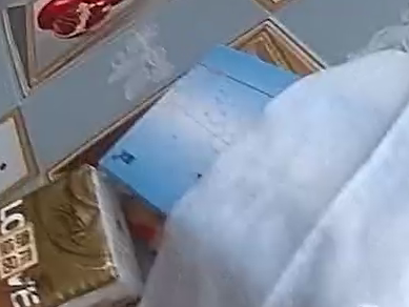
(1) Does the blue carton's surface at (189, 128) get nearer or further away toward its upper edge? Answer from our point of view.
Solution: further away
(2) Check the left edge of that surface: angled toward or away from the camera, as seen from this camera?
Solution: away from the camera
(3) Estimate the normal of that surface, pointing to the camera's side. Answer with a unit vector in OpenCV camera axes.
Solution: [-0.44, -0.62, -0.66]
